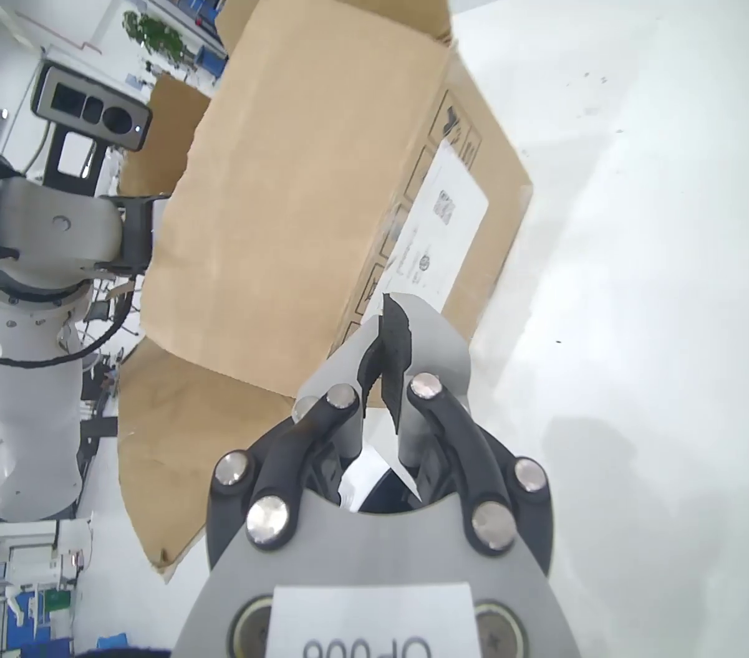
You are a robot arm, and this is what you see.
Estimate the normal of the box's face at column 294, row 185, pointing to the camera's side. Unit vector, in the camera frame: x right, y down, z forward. (-0.10, 0.10, -0.99)
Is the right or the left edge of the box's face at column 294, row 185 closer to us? the right edge
